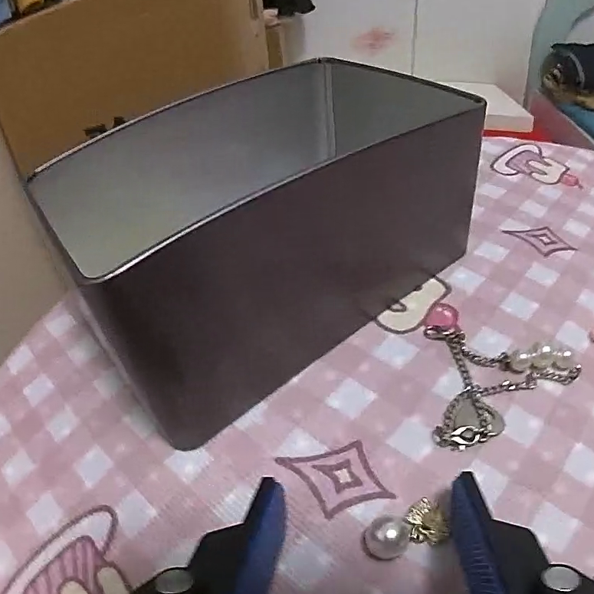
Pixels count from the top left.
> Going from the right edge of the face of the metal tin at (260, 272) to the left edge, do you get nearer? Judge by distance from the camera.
yes
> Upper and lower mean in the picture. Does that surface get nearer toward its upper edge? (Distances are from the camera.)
yes
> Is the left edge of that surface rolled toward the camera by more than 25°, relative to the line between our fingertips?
yes
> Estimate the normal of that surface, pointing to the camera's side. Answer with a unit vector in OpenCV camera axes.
[0.62, 0.47, -0.63]
